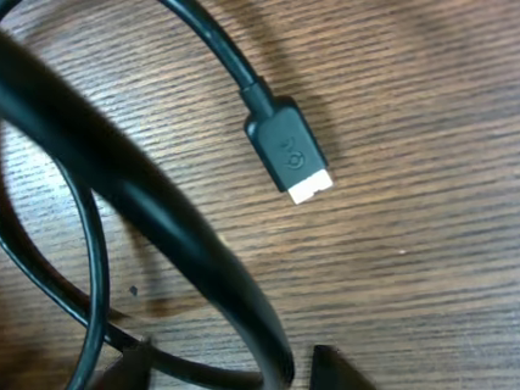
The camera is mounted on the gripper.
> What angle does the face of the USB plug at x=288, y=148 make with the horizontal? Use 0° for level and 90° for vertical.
6 degrees
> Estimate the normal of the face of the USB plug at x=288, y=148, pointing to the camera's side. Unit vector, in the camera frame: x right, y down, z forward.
(-0.04, 0.21, -0.98)
